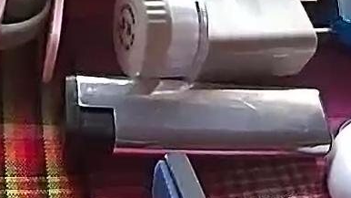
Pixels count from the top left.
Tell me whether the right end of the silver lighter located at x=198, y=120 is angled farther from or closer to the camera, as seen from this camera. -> Farther from the camera.
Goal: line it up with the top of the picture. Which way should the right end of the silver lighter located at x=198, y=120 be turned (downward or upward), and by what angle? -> Turn it upward by 1 deg.
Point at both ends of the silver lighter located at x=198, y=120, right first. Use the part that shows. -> x=332, y=121 and x=63, y=116
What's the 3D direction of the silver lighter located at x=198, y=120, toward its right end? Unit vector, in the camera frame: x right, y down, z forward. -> x=0.93, y=0.04, z=0.37
